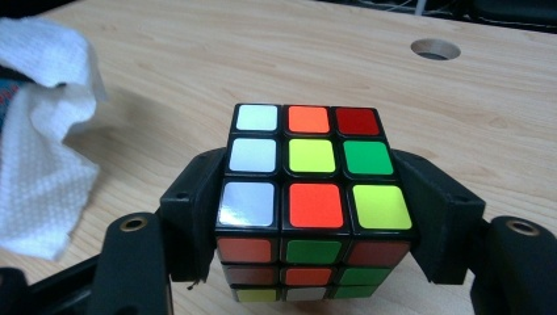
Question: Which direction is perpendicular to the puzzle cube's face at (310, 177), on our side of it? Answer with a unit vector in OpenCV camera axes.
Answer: [0.04, -0.65, -0.76]

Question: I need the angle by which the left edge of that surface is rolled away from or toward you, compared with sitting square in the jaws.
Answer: toward me by 2°

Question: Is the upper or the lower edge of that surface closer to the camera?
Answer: the lower edge

